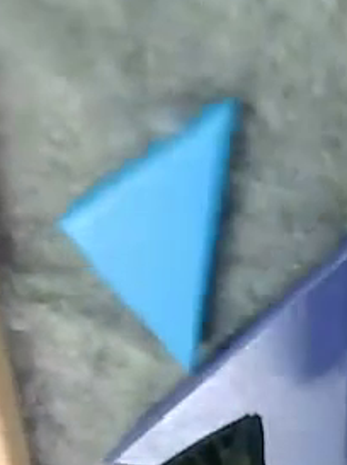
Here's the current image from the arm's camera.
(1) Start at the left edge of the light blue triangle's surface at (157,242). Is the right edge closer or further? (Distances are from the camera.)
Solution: Closer.
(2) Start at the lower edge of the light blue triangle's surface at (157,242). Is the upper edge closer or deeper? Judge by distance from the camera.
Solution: Closer.
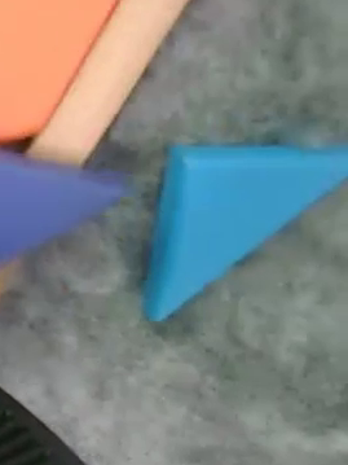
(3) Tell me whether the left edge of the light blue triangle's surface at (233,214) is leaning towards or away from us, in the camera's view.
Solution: Towards.
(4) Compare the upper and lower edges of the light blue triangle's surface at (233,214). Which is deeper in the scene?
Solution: Lower.
